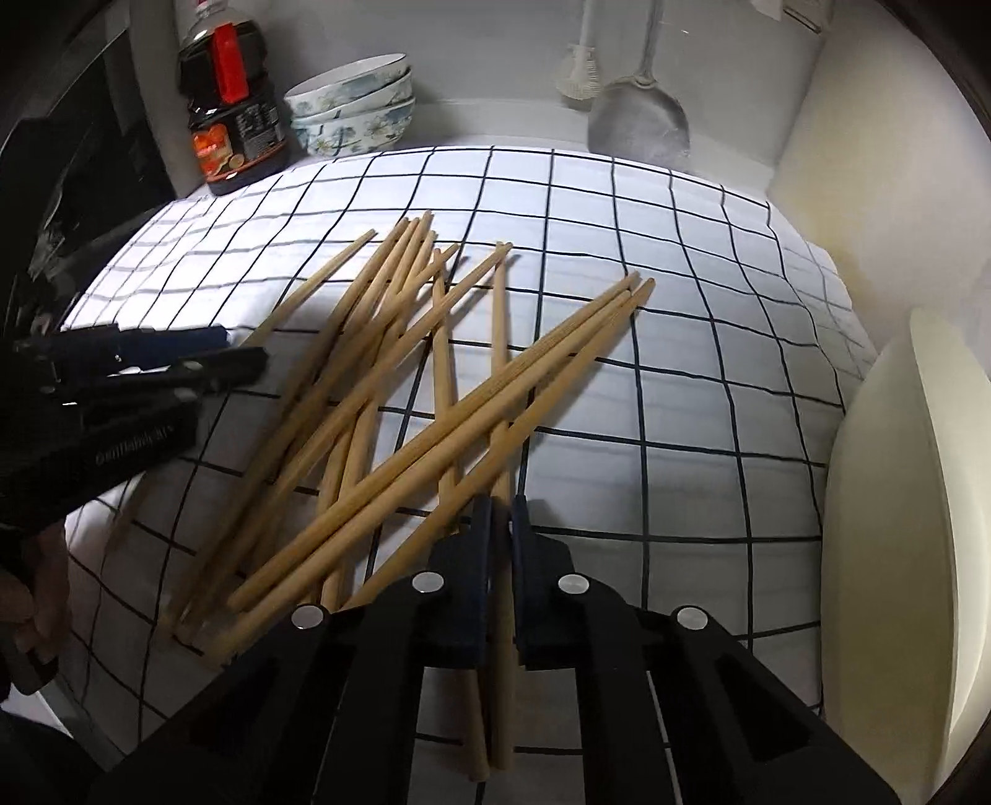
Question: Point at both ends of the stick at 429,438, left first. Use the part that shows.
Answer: 230,608 and 638,275

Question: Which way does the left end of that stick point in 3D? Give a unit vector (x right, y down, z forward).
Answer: (-0.70, 0.58, -0.41)

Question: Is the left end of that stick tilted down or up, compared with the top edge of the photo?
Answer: Down

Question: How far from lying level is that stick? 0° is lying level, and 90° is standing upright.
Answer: 1°

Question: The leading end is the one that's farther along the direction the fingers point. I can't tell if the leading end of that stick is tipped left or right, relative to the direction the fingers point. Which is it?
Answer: Right

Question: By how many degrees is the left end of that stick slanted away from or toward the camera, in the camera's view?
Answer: Toward the camera by 22°

